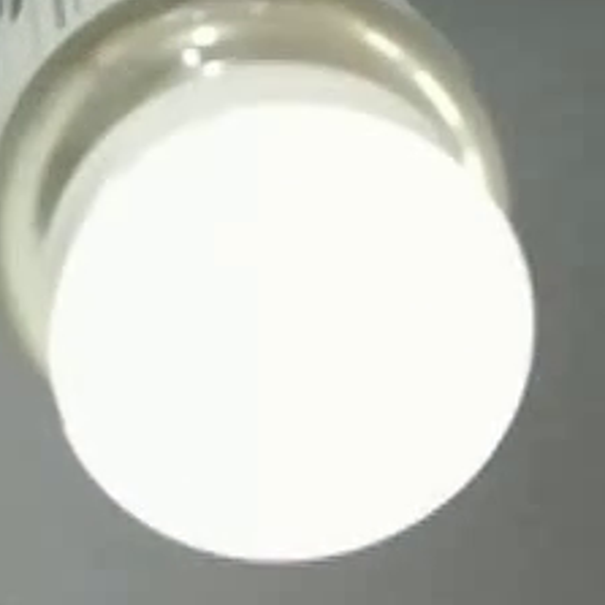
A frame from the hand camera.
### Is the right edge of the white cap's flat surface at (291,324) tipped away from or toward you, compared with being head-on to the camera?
away from me

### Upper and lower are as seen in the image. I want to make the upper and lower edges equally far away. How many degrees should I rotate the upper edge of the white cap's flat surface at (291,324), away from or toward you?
turn it 23 deg away from me

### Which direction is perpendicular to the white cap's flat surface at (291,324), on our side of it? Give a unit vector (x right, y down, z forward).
[0.15, 0.38, -0.91]

